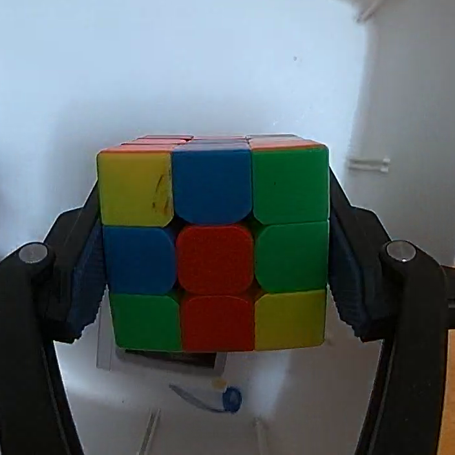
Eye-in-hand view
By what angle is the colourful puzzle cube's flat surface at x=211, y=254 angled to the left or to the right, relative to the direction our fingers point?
2 deg to the left
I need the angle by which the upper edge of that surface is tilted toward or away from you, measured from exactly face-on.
20 deg toward me
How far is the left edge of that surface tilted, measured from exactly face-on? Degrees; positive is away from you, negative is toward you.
3
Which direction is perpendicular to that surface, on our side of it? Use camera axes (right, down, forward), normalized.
(-0.01, 0.28, -0.96)
